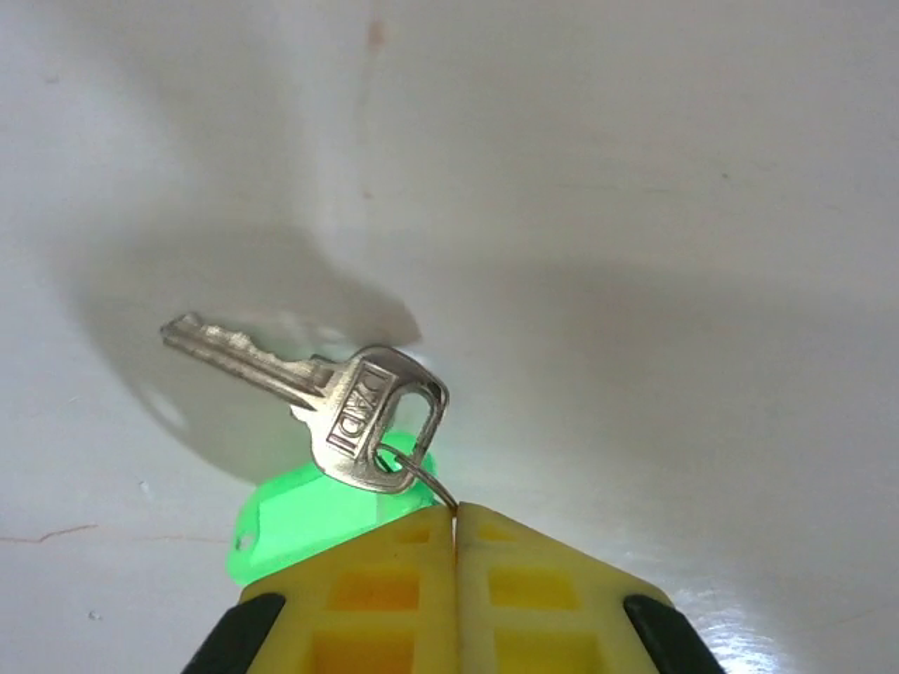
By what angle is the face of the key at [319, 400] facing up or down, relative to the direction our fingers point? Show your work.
Normal (right, down, forward): x=-0.05, y=-0.01, z=-1.00
Fingers: x=0.01, y=-0.45, z=0.89
Result: Up by 27°.
